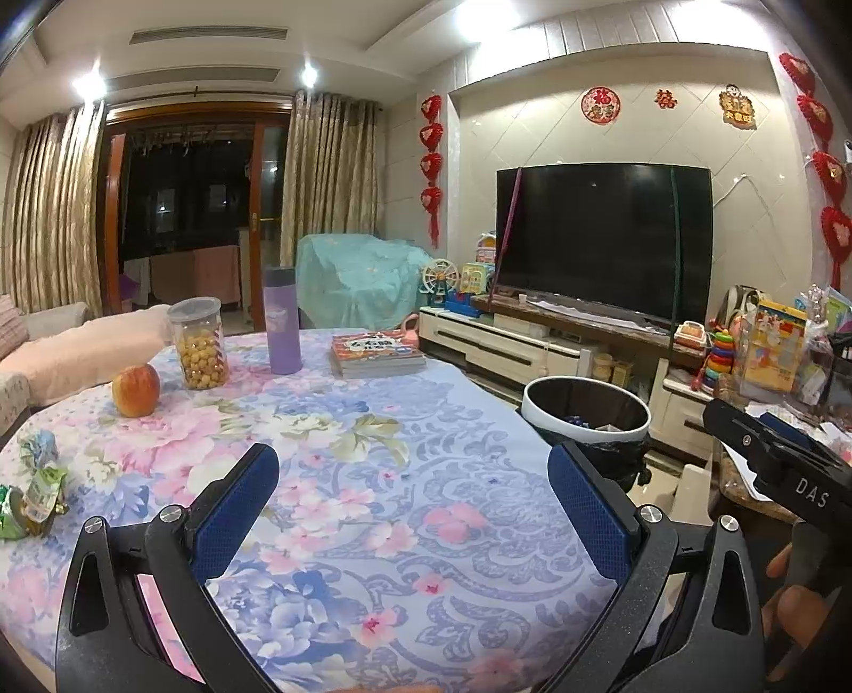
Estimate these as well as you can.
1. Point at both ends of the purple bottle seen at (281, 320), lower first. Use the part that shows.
(287, 374) and (278, 266)
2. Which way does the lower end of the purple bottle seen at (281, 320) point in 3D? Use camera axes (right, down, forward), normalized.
x=-0.01, y=0.96, z=0.28
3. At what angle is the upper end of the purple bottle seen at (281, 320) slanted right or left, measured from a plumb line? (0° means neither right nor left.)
left by 2 deg
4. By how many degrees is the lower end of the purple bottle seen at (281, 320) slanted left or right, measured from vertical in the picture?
right by 5 deg
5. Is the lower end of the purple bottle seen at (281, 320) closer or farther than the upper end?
farther
